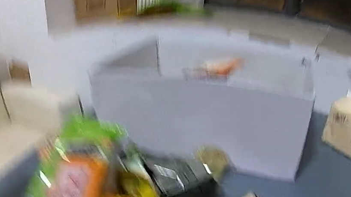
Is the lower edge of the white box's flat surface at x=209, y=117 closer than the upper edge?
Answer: Nope
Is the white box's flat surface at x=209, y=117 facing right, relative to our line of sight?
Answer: Nope
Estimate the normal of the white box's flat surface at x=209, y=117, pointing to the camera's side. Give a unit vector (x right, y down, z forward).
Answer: x=-0.38, y=0.40, z=-0.83
